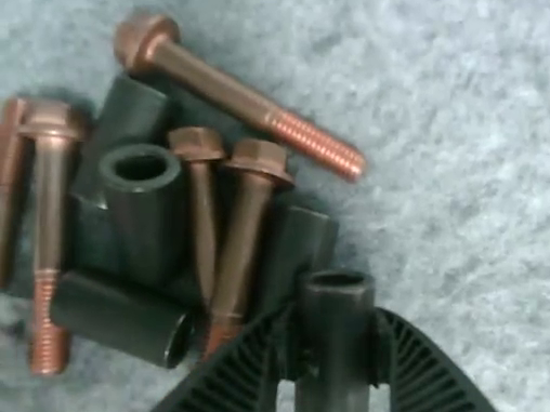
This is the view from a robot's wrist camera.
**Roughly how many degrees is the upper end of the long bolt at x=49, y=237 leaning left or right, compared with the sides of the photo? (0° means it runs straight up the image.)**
right by 3 deg

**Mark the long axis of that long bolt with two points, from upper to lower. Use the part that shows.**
x=57, y=101 and x=42, y=375

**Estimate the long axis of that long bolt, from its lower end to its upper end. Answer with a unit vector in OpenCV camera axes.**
x=0.06, y=-1.00, z=0.02

